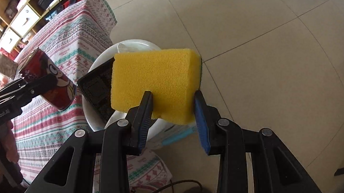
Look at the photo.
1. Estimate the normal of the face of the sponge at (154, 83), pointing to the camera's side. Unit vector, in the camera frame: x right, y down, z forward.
(-0.41, 0.07, -0.91)
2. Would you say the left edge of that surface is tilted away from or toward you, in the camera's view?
Away from me.
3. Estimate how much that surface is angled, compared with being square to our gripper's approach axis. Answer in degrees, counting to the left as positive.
26
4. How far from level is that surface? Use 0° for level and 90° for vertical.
21 degrees.
